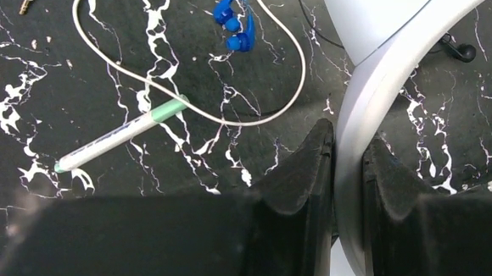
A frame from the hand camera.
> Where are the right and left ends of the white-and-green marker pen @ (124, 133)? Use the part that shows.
(183, 102) and (54, 169)
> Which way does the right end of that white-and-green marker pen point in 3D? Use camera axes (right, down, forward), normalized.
x=0.85, y=-0.45, z=-0.26
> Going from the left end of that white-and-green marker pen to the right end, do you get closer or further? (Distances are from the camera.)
closer
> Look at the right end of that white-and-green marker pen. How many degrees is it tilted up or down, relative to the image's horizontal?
up by 28 deg
